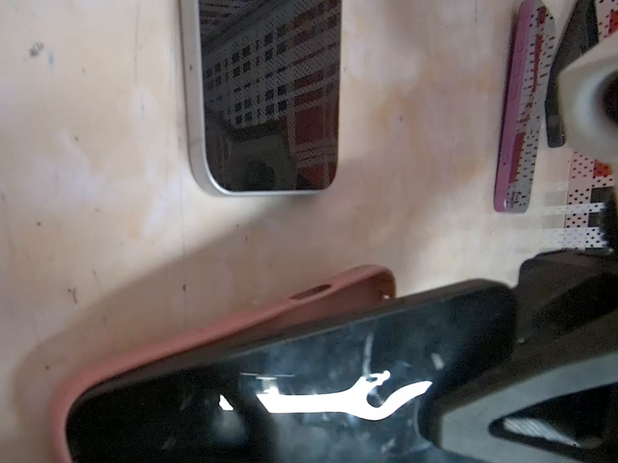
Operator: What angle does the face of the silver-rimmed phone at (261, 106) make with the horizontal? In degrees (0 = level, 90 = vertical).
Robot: 1°
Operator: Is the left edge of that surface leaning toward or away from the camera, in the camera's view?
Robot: toward
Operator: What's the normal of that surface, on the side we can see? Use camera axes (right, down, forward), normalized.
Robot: [0.81, 0.01, -0.58]
